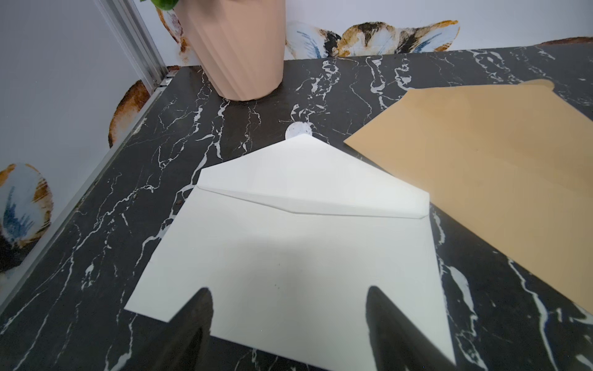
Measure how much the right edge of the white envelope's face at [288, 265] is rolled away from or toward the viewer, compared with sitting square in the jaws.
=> Toward by 5 degrees
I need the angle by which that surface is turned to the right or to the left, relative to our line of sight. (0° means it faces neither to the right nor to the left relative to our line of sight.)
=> Left by 6 degrees
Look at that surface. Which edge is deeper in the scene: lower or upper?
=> Upper
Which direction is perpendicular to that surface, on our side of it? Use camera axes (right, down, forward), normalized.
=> (-0.07, -0.56, -0.82)
